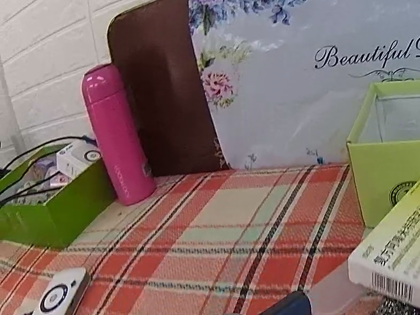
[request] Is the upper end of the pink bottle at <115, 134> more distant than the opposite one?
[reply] no
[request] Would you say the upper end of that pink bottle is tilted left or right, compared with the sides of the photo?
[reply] left
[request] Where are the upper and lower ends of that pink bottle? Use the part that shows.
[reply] <95, 67> and <140, 201>
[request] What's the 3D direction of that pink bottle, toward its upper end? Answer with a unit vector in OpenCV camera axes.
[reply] (-0.32, -0.90, -0.28)
